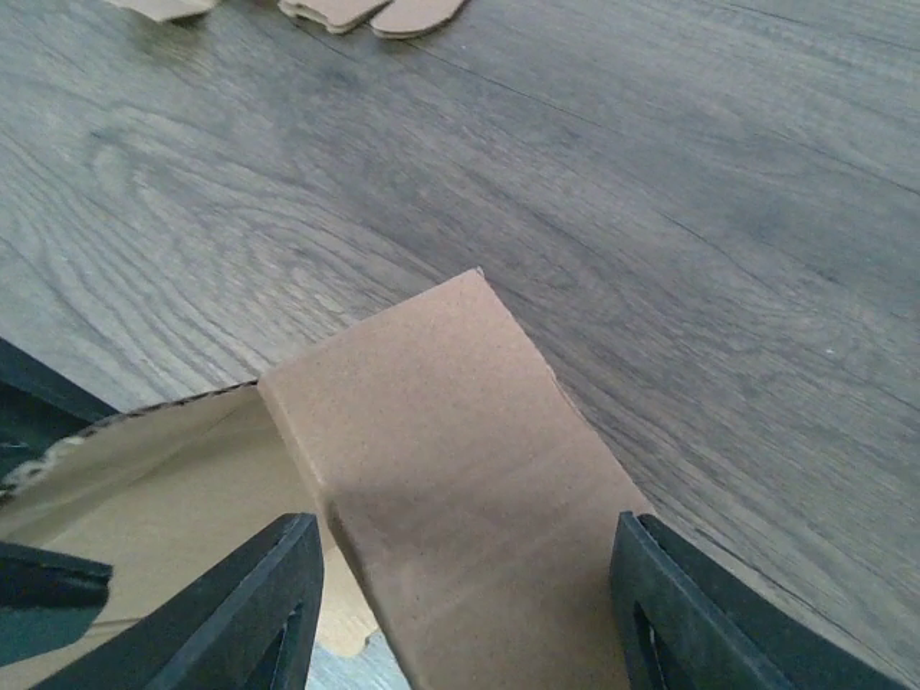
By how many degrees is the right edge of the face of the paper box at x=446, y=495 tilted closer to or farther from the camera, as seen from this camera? 0 deg
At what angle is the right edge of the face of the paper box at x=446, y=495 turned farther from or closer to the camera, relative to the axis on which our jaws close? 2 deg farther
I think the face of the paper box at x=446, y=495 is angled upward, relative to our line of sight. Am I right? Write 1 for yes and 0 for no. 1
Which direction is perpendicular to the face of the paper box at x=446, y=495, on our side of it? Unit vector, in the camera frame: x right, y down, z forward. x=0.03, y=-0.43, z=-0.90
